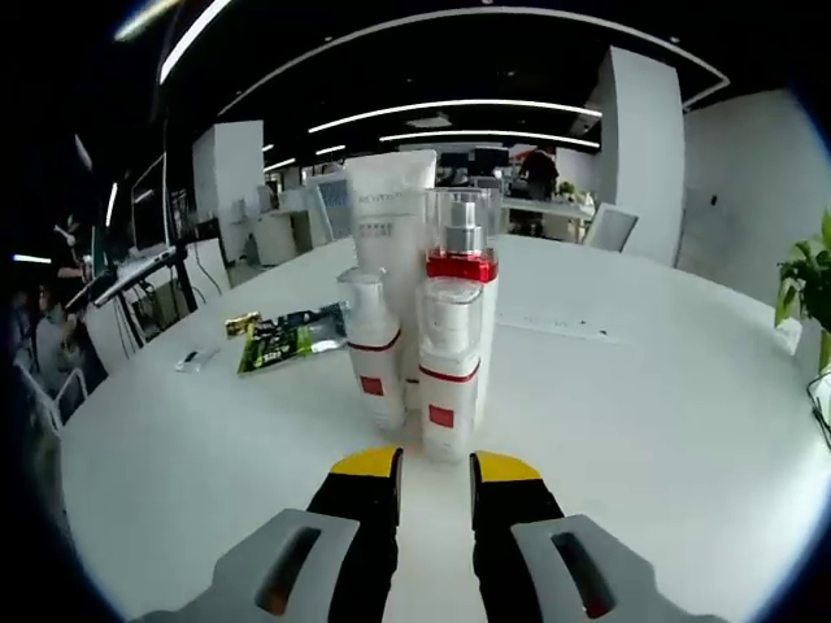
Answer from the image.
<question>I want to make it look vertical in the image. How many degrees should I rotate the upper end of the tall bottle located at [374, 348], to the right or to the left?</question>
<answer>turn it right by 11°</answer>
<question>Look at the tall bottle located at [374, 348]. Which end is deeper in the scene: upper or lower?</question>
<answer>lower</answer>
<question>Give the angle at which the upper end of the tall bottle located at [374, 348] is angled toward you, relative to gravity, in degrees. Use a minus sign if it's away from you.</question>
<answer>-8</answer>
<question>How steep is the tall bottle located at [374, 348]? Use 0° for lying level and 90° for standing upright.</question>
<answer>82°</answer>
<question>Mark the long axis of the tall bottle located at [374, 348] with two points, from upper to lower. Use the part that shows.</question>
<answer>[360, 266] and [392, 429]</answer>
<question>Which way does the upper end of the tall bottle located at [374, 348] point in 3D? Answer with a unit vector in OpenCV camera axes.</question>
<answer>(-0.11, -0.93, -0.35)</answer>
